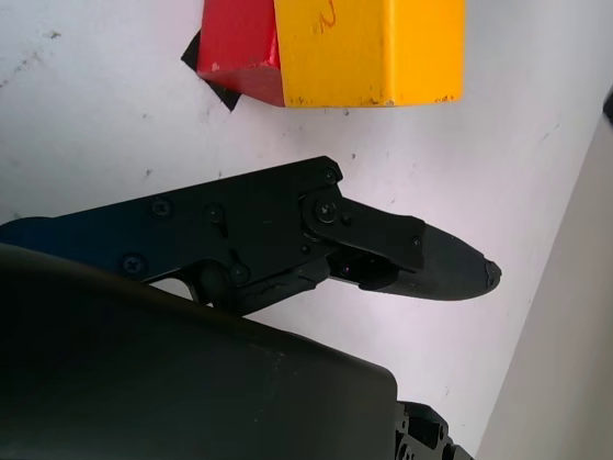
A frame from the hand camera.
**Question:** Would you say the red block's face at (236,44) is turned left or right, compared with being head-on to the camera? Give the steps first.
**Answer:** Normal (right, down, forward): x=-0.71, y=-0.06, z=-0.70
Result: left

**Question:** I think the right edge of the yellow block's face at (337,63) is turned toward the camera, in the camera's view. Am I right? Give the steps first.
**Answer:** Normal (right, down, forward): x=-0.71, y=0.27, z=-0.65
Result: yep

